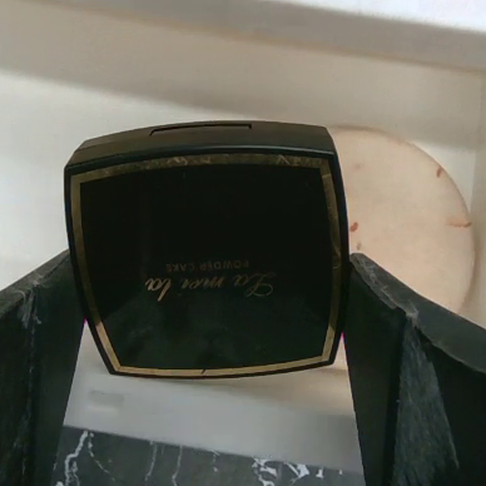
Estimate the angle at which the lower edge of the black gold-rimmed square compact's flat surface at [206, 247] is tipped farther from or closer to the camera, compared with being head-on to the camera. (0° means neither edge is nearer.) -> 22 deg farther
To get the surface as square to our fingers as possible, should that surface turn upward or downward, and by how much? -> Turn it 33 deg down
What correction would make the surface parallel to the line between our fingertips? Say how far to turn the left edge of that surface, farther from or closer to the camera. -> 0 deg
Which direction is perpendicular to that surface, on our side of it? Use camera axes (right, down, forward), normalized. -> (0.01, 0.37, -0.93)
